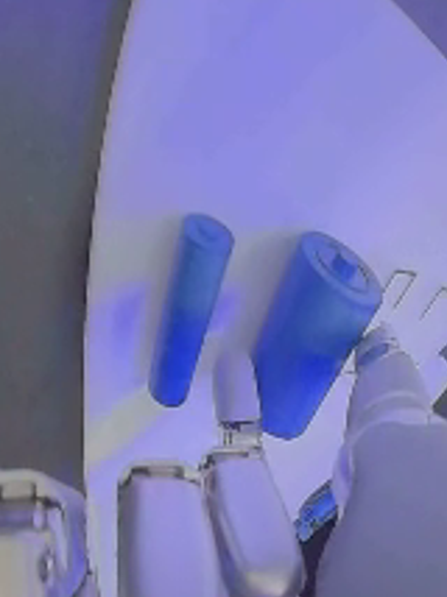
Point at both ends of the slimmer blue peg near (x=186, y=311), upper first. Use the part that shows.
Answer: (x=212, y=217) and (x=164, y=406)
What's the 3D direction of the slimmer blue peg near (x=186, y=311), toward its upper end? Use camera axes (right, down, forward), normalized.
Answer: [0.31, -0.79, -0.53]
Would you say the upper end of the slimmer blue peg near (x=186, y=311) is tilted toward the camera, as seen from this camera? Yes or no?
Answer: yes
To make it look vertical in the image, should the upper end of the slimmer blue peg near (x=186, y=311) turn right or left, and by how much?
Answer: turn it 14 deg left
